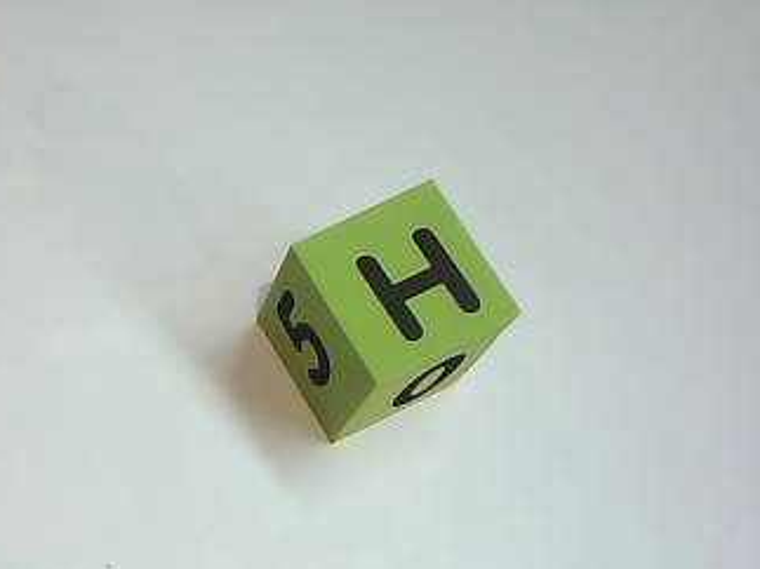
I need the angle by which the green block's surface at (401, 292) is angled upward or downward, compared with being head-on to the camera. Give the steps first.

Normal (right, down, forward): [0.29, -0.45, -0.84]
Result: Up by 28°.

